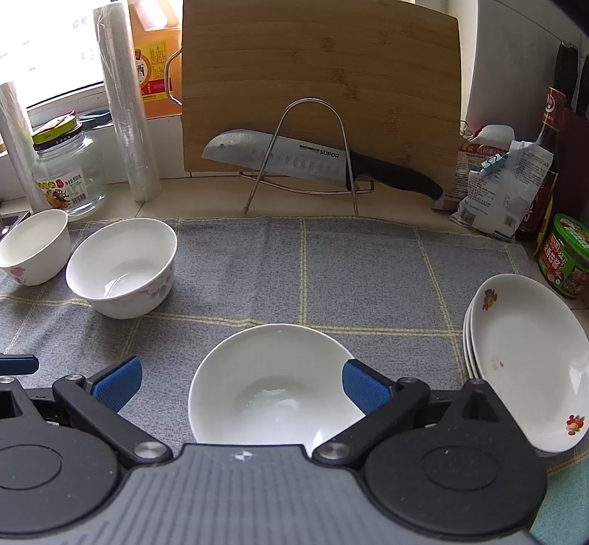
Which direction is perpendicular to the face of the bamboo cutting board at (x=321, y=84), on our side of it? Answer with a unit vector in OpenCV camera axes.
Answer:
x=0.01, y=0.43, z=-0.90
